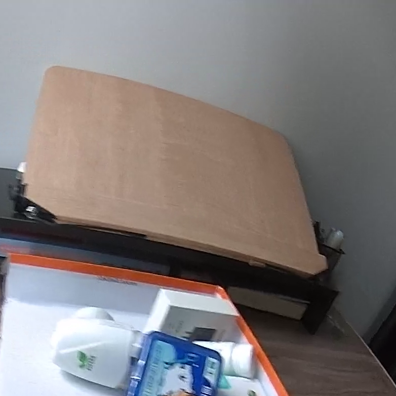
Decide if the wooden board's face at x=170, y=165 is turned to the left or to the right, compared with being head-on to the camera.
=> Right
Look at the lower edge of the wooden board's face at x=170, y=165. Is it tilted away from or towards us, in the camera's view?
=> Towards
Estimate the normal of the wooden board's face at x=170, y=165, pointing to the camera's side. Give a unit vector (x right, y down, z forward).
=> (0.46, -0.56, -0.69)
